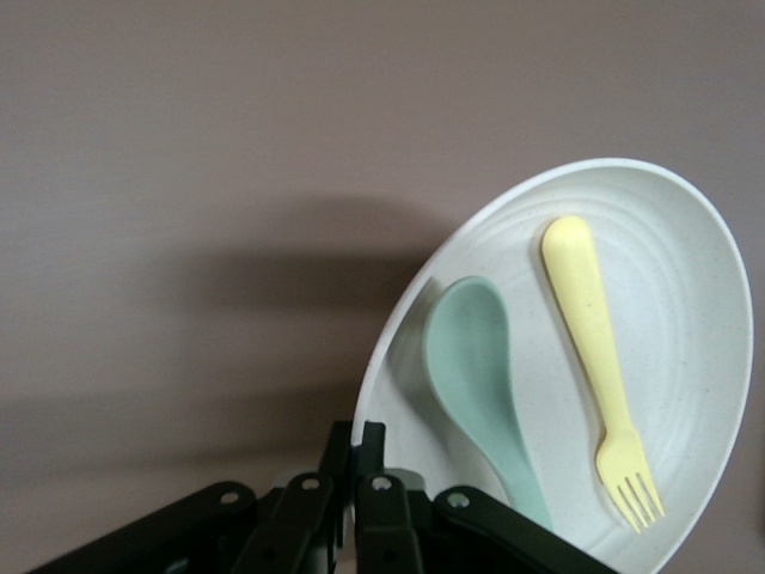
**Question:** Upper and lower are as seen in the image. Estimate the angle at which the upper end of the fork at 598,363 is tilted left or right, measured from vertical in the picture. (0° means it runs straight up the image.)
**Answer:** 14 degrees left.

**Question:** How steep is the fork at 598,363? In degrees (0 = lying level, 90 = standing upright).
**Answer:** 5 degrees.

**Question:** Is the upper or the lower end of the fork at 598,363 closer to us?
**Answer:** Upper.

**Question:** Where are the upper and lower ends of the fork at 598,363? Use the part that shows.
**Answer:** 560,217 and 642,532

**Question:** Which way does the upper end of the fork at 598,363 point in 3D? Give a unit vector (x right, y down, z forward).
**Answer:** x=-0.35, y=-0.90, z=-0.26

